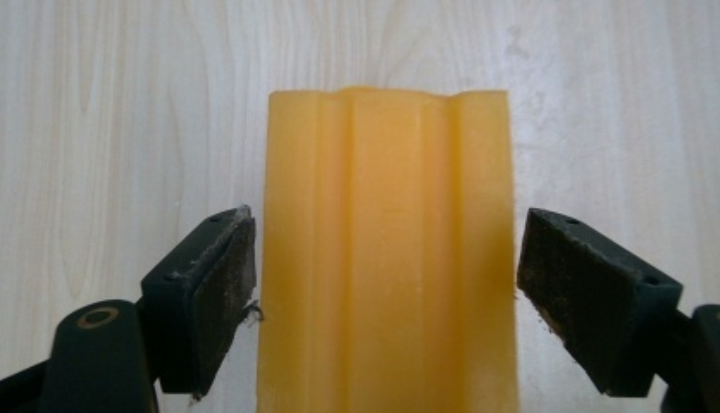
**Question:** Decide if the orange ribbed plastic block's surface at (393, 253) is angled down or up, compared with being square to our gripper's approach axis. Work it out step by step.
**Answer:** Normal (right, down, forward): [-0.02, -0.12, -0.99]
Fingers: [-0.01, -0.30, 0.95]
Result: up

